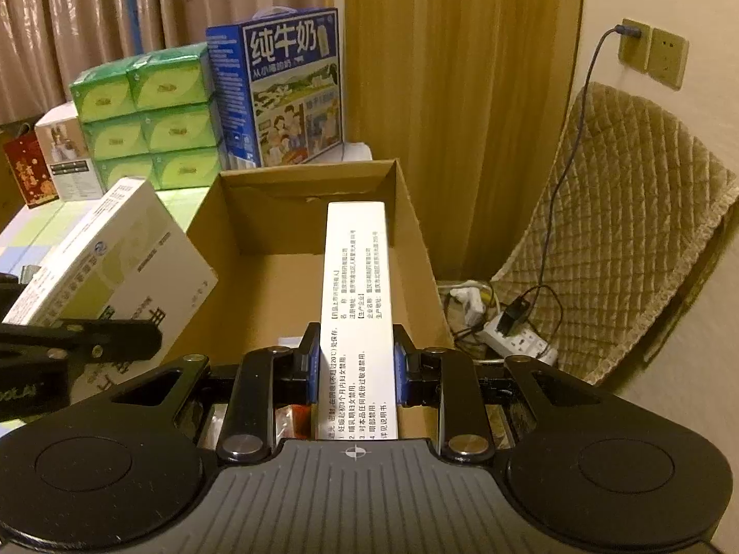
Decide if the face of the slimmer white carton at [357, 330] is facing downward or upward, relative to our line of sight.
up
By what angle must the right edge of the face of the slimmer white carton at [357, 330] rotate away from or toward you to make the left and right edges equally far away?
turn it 2° away from me
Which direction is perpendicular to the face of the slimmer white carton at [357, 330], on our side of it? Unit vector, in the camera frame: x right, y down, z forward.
[-0.01, -0.57, -0.82]
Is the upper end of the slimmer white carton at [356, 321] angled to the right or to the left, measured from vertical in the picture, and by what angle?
0°
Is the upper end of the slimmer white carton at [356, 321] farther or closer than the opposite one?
farther
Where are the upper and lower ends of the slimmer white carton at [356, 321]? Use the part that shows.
[355, 201] and [356, 440]
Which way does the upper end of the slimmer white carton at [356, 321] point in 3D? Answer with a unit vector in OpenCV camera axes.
[-0.02, -0.82, 0.57]
